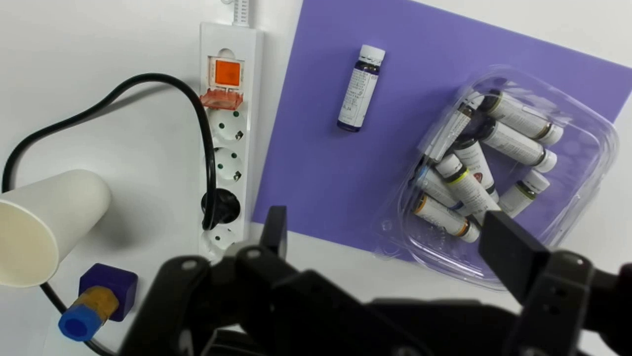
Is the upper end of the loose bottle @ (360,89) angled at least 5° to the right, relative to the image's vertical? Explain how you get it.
Ends: upper (373,46); lower (348,130)
Result: yes

